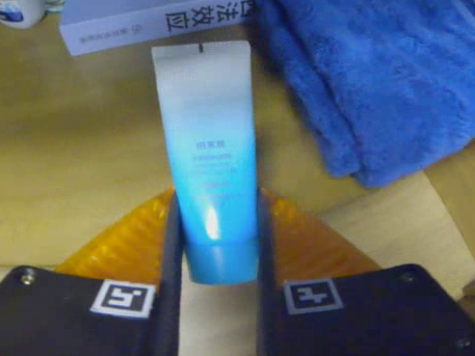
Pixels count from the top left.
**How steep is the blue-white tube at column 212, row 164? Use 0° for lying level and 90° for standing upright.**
38 degrees

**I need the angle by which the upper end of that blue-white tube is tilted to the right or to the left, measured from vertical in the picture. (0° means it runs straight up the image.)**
To the left by 7 degrees

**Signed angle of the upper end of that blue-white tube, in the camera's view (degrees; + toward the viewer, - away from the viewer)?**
16

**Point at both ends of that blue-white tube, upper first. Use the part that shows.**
column 199, row 43 and column 227, row 283

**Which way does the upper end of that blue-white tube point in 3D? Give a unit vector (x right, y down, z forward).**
[-0.09, -0.95, -0.29]

